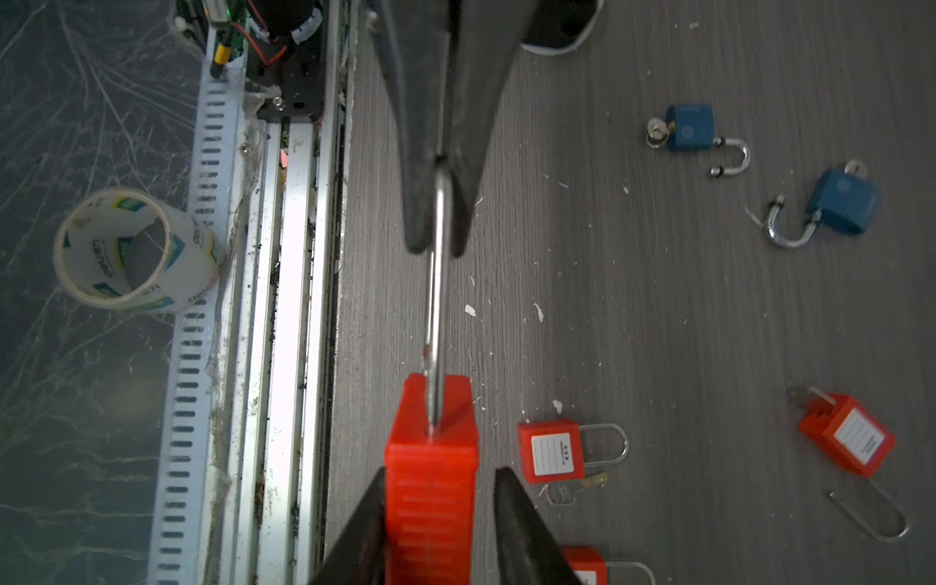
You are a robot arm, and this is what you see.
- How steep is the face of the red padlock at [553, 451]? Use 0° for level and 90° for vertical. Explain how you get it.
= Normal (right, down, forward): (0.06, -0.14, -0.99)
Up: (0.06, -0.14, -0.99)
Result: 0°.
